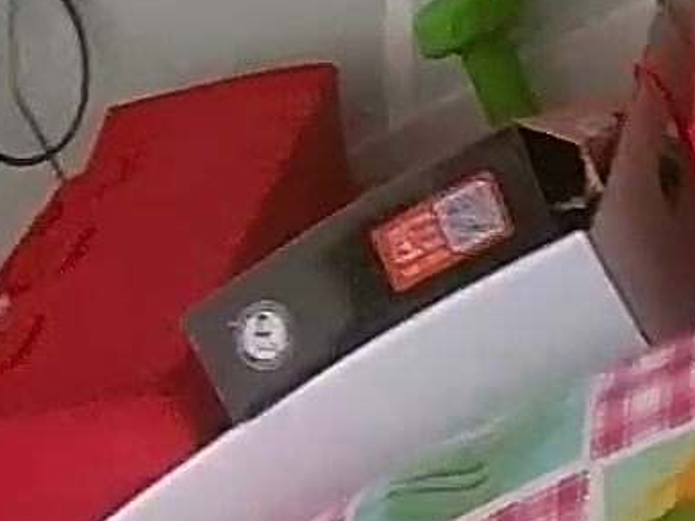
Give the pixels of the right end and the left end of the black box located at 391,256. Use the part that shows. 583,147 and 210,382
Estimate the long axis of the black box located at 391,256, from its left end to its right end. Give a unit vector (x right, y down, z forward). x=0.81, y=-0.46, z=-0.36
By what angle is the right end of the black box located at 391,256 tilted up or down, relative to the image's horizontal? Up by 32°.
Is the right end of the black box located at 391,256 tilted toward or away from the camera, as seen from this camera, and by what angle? Toward the camera by 20°.
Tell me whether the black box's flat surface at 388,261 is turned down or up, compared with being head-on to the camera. Down.
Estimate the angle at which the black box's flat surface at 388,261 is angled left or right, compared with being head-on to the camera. Left by 17°.
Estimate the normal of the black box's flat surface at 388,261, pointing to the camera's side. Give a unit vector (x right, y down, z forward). x=-0.32, y=0.18, z=-0.93
